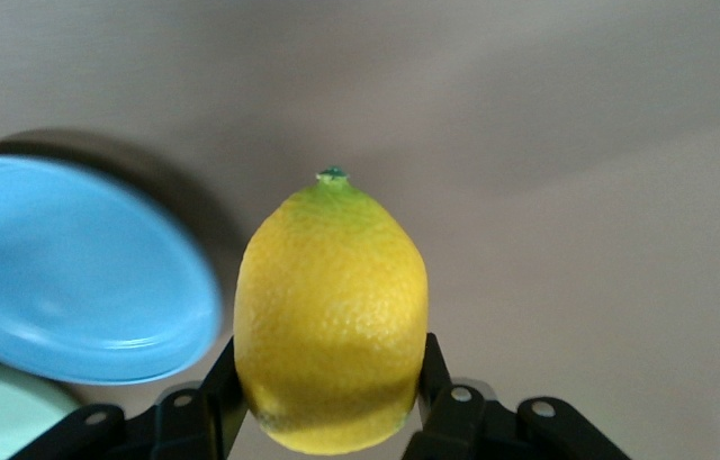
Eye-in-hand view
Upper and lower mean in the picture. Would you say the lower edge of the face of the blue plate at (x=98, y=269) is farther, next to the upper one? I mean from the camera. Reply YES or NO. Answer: YES
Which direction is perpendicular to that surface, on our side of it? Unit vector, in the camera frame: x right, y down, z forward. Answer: x=-0.05, y=0.58, z=-0.81
